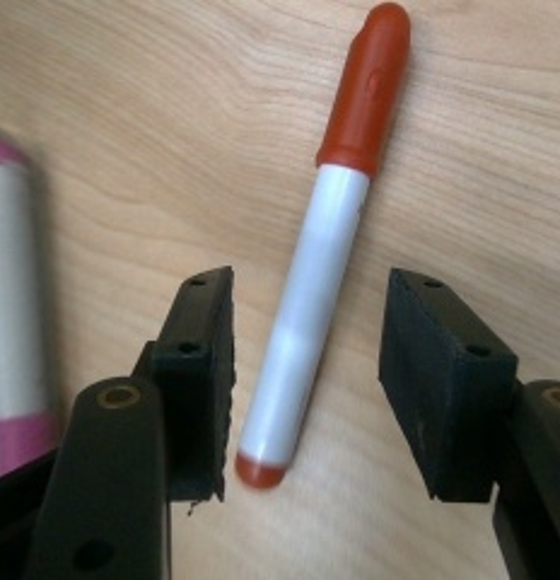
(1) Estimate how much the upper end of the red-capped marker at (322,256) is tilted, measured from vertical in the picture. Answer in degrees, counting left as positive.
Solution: -16
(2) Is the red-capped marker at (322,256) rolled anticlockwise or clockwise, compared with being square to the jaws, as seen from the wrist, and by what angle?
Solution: 17° clockwise
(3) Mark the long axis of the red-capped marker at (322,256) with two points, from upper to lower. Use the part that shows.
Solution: (395,3) and (254,488)
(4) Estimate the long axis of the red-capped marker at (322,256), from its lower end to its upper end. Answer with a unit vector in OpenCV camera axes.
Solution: x=0.28, y=-0.96, z=0.01
